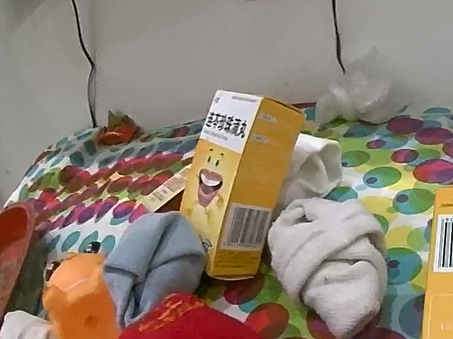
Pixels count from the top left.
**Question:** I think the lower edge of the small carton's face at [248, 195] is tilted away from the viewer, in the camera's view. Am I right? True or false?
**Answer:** true

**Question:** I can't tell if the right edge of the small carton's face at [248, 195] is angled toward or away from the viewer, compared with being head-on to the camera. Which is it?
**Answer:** away from the viewer

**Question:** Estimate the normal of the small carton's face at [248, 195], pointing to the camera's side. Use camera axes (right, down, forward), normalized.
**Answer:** (0.45, 0.21, -0.87)

